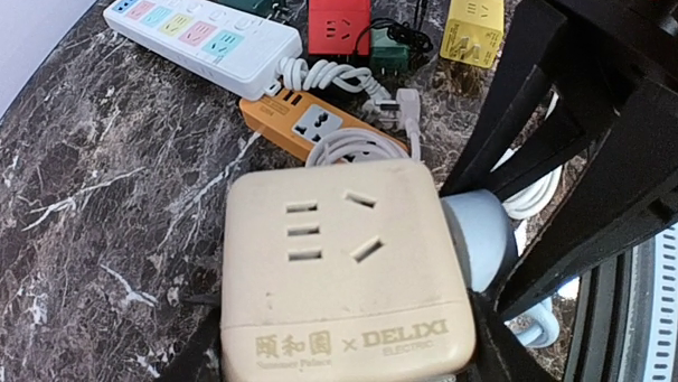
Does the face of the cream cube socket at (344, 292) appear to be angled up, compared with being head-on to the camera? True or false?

True

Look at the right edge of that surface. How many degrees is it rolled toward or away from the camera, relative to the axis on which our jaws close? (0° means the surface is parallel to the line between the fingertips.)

1 degree away

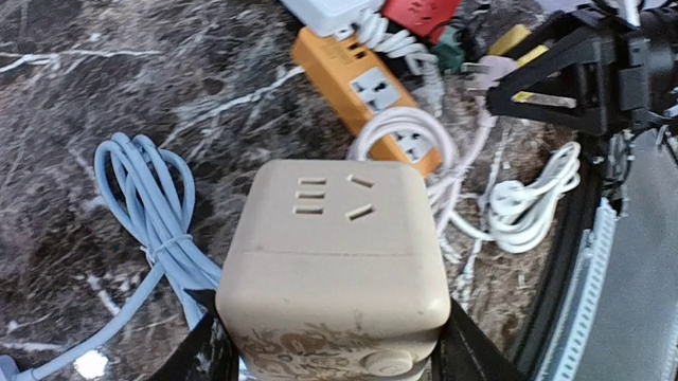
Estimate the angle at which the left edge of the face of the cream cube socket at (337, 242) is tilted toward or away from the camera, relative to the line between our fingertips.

1 degree toward

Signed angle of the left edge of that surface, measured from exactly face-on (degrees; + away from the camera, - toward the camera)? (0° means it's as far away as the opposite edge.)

0

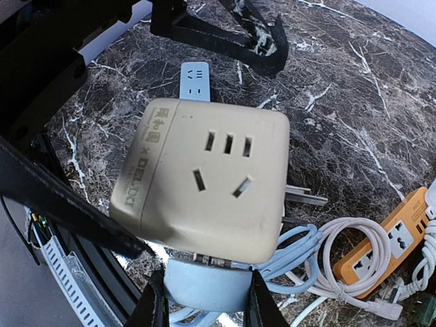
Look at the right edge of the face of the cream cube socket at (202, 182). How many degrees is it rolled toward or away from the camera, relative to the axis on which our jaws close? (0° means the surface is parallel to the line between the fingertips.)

4 degrees toward

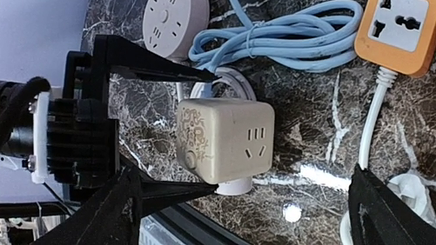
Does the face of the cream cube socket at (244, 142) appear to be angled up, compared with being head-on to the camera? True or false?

False

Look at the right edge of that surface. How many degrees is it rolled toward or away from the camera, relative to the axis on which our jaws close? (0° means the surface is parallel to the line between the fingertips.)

42 degrees away

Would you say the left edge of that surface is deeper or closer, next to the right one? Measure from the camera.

Closer

